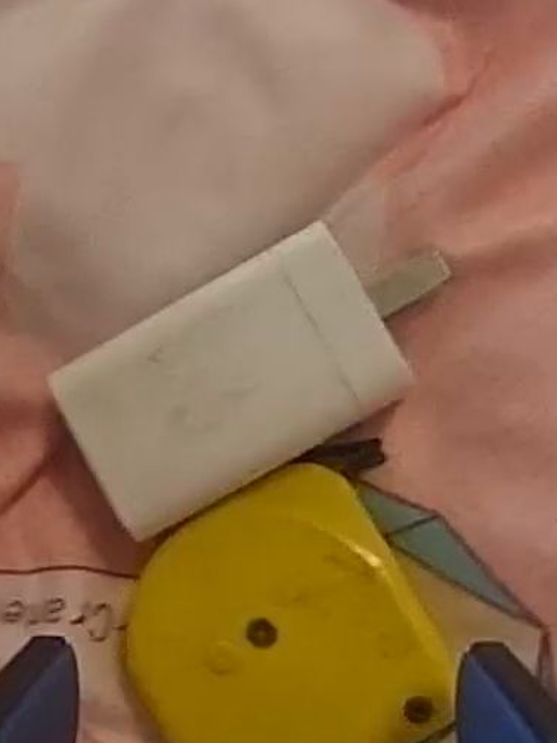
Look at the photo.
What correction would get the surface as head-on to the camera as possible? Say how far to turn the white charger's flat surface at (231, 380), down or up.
turn it 2° down
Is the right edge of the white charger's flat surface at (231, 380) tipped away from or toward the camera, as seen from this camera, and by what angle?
5° toward
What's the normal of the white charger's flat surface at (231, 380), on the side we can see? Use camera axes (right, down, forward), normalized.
(-0.04, -0.04, -1.00)
